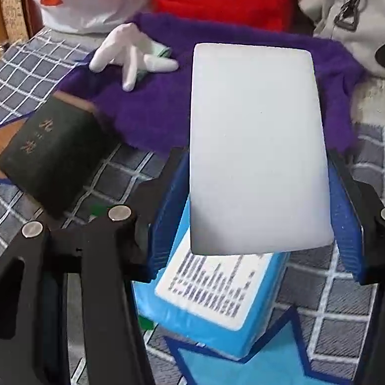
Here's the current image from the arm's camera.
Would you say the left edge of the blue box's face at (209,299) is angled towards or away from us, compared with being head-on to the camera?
away
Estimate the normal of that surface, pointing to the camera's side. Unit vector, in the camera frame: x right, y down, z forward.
[-0.19, -0.41, -0.89]
